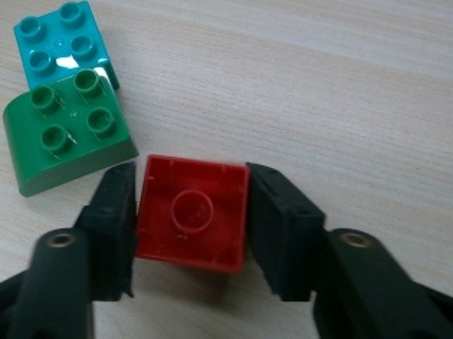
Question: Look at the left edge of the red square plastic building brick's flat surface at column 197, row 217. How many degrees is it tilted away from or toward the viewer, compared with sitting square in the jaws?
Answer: 5° away

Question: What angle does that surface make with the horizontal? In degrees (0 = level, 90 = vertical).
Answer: 3°

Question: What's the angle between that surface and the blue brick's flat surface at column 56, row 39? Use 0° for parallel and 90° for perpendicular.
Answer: 4°

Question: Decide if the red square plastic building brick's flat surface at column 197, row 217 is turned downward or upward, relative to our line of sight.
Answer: up

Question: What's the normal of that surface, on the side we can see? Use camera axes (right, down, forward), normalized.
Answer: [0.11, -0.33, -0.94]

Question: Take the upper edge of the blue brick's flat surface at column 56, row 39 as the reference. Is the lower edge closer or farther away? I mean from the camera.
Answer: closer

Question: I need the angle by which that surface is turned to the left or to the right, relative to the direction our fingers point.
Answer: 2° left

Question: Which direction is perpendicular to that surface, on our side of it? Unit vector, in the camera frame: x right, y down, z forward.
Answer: [0.17, -0.28, -0.95]

